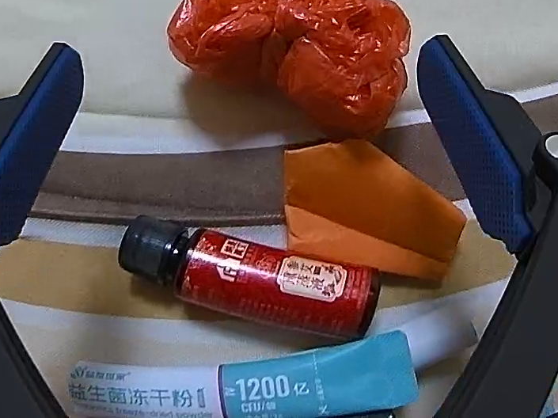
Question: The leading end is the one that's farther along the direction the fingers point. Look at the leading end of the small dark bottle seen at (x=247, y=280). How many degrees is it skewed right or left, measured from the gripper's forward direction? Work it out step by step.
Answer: Ends: left (x=124, y=235); right (x=375, y=310)
Axis, right to left (right, down, forward): [-0.96, -0.28, 0.10]
Fingers: [-0.06, -0.76, 0.65]
Result: 70° left

